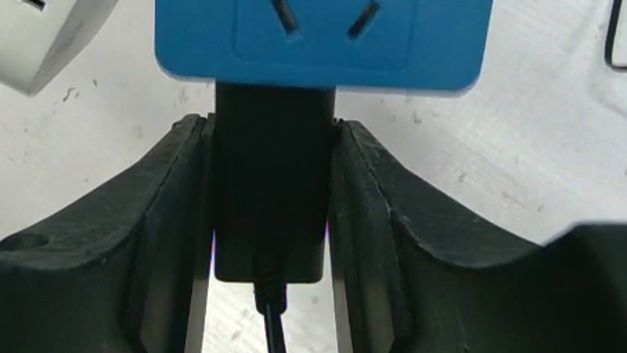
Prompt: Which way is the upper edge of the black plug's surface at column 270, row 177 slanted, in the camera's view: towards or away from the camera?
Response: Towards

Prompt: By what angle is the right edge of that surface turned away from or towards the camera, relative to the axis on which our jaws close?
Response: 0 deg

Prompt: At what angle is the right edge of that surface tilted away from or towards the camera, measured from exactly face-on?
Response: 0 deg

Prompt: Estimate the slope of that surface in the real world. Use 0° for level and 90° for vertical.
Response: 37 deg

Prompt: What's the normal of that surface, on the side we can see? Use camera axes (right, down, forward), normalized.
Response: (0.06, 0.45, -0.89)

